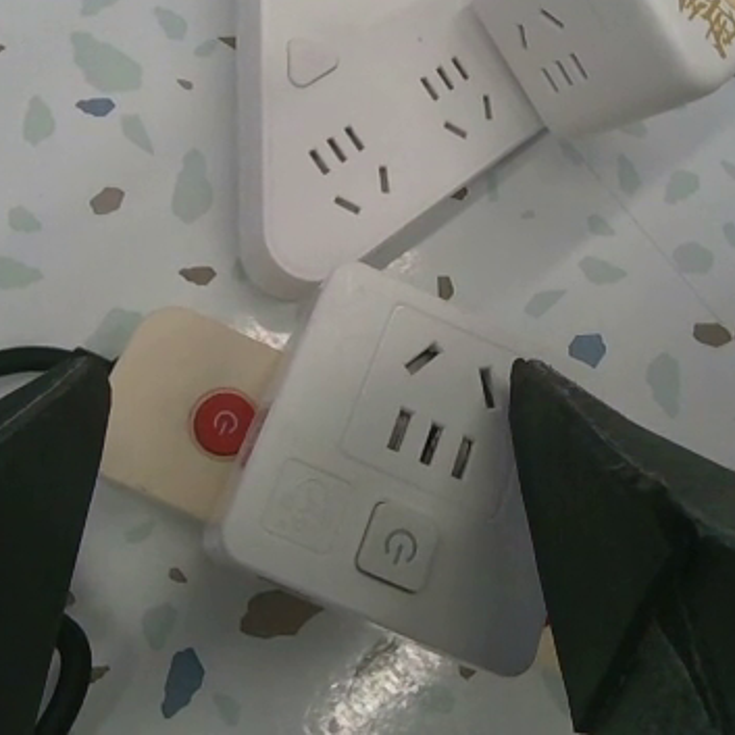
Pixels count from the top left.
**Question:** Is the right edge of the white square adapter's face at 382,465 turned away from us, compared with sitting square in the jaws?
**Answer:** yes

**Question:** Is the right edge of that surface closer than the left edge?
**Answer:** no

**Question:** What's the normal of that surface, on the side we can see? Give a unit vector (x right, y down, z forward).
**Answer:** [0.22, -0.20, -0.95]

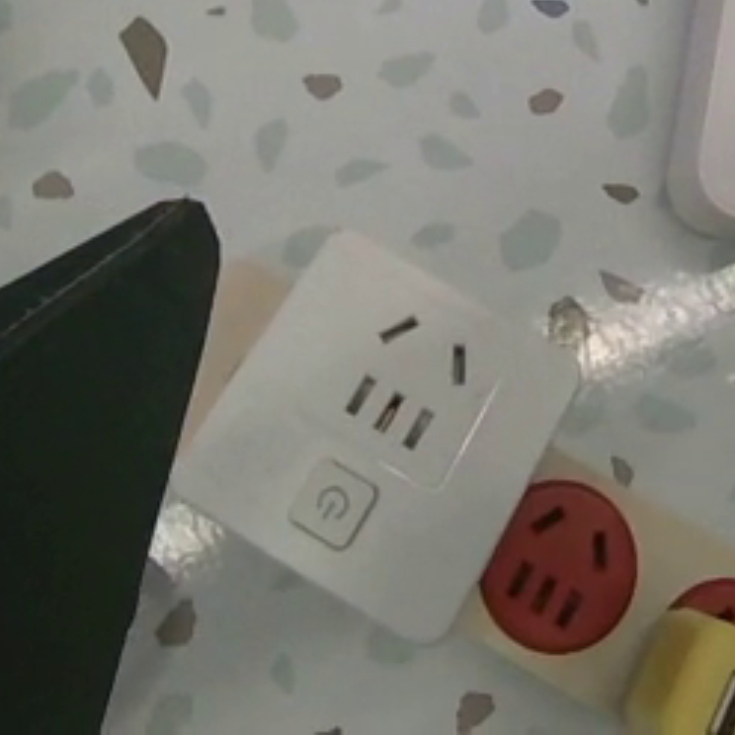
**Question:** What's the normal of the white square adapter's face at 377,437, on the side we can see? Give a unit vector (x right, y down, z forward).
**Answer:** [-0.01, -0.20, -0.98]

